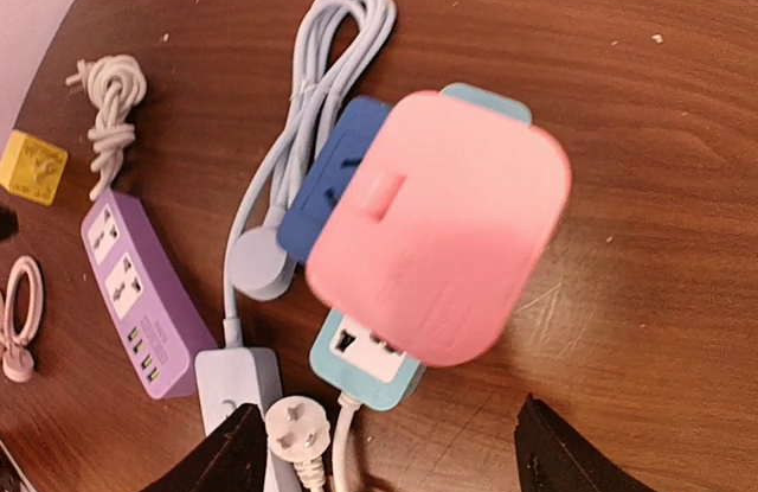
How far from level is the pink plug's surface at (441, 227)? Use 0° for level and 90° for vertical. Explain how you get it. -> Normal (right, down, forward): [-0.34, -0.20, -0.92]
Up: [-0.29, -0.16, -0.94]
Result: 4°.
